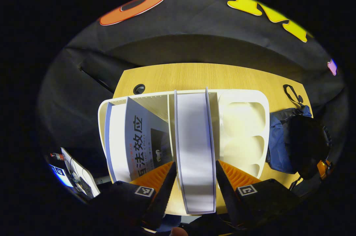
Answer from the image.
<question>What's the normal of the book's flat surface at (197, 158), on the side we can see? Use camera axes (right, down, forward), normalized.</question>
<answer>[-0.18, -0.24, -0.95]</answer>
